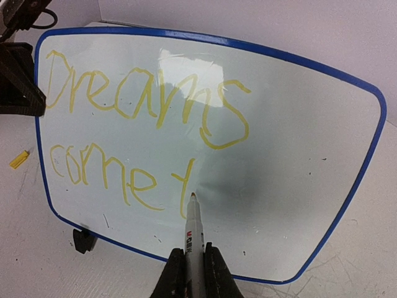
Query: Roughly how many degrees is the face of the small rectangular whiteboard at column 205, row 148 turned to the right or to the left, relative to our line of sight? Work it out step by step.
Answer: Normal (right, down, forward): [-0.17, 0.35, -0.92]
Result: 9° left.
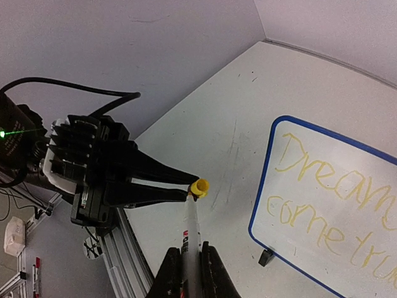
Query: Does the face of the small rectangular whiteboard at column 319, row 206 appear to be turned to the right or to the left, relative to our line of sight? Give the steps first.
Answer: Normal (right, down, forward): [-0.75, 0.30, -0.59]
Result: Left.
